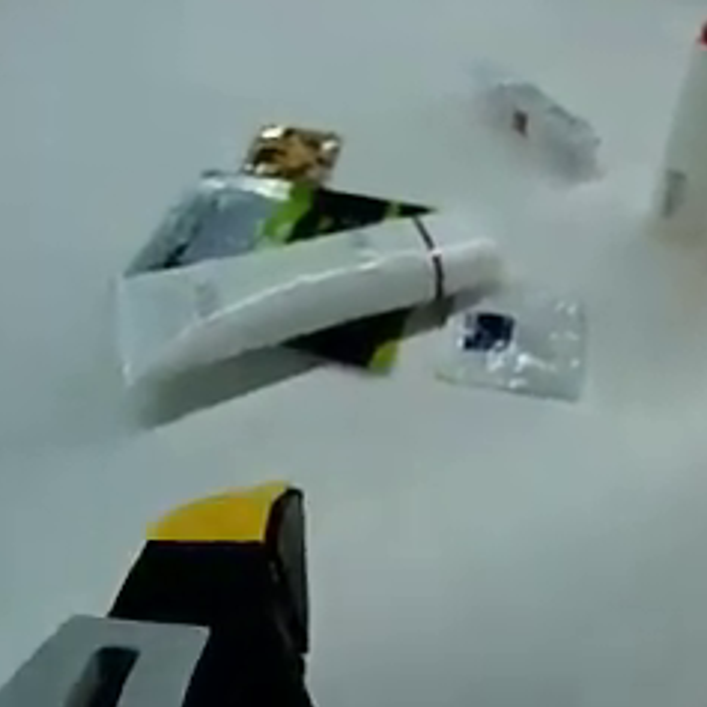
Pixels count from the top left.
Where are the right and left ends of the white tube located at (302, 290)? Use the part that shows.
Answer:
(495, 242) and (114, 339)
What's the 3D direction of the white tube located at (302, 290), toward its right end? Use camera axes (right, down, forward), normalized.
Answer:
x=0.95, y=-0.28, z=0.11
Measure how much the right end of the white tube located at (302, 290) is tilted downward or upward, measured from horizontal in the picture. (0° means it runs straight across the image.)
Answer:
14 deg upward.
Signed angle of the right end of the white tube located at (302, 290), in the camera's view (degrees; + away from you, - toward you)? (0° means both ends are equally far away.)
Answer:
4
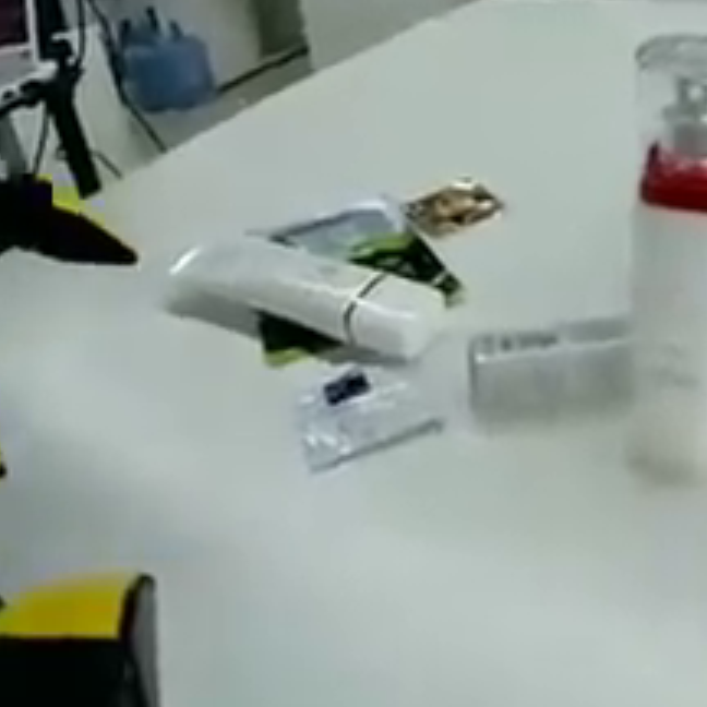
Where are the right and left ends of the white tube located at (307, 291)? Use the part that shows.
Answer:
(439, 331) and (177, 249)
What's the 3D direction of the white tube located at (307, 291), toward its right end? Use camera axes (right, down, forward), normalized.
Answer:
x=0.77, y=0.27, z=-0.58
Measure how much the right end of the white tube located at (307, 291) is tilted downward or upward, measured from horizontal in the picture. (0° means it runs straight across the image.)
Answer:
17 deg downward.
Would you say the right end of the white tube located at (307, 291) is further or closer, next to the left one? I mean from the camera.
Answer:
Closer.
